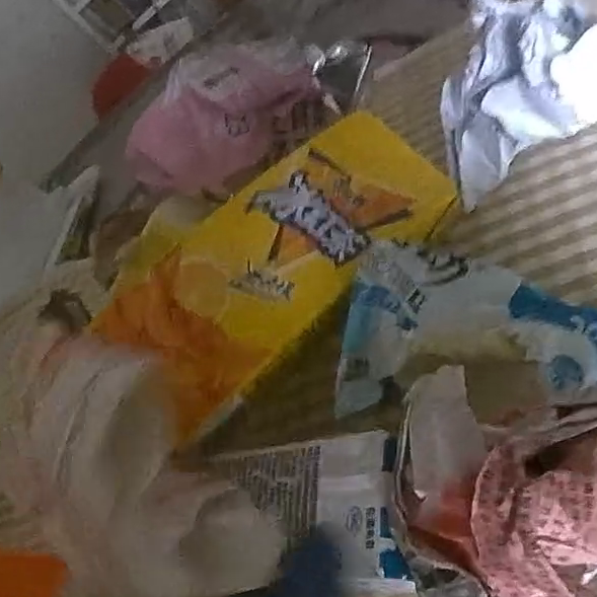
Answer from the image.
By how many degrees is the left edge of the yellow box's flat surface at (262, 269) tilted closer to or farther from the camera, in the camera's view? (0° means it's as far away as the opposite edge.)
7 degrees farther
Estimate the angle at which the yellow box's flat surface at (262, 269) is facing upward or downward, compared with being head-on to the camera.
22 degrees up
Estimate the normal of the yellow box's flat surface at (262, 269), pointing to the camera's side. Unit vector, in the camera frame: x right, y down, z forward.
[-0.07, -0.33, -0.94]
